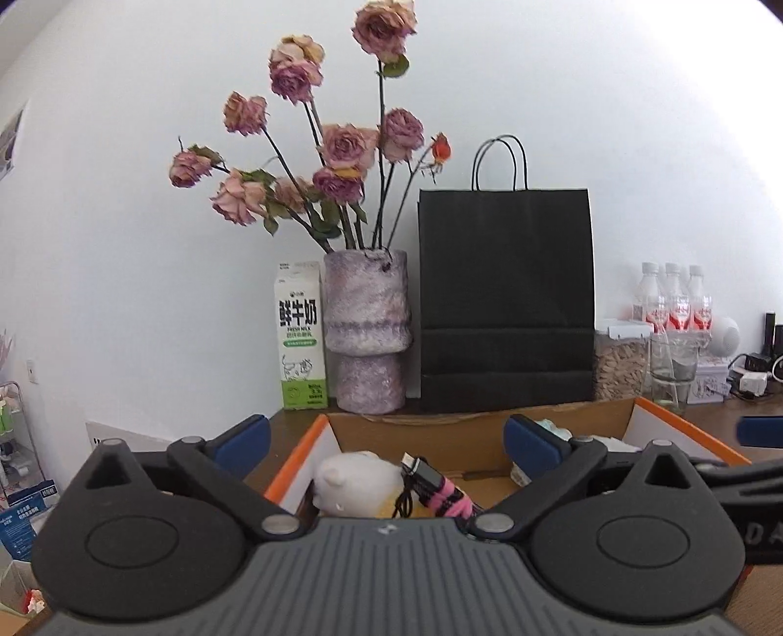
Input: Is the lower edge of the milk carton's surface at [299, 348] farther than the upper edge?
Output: Yep.
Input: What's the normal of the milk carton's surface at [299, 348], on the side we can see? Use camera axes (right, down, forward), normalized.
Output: (0.10, 0.07, -0.99)
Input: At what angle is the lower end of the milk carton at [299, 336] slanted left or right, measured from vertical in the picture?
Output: Right by 3 degrees.
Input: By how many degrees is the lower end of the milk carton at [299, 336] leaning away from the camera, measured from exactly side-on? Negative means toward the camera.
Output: 6
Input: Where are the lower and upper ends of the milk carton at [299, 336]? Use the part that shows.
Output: [304, 409] and [296, 262]
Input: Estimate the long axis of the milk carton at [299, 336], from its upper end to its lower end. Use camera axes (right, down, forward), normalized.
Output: (0.03, 1.00, 0.07)
